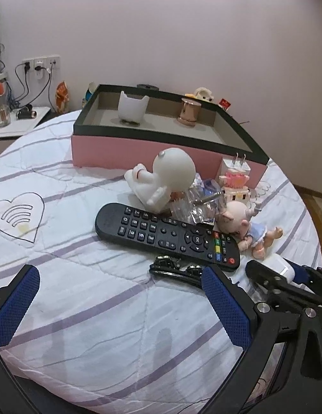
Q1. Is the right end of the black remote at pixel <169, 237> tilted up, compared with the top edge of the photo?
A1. no

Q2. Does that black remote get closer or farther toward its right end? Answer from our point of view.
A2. farther

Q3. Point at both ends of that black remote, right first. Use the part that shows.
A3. <242, 256> and <96, 216>

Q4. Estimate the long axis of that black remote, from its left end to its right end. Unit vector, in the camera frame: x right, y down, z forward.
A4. x=0.95, y=0.27, z=0.13

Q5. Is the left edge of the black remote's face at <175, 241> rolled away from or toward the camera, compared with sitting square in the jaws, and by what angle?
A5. 7 degrees toward the camera

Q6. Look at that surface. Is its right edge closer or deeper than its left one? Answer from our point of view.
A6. deeper

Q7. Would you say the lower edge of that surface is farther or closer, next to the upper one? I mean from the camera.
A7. closer

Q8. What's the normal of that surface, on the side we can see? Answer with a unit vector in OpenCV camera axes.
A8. x=0.28, y=-0.69, z=-0.67

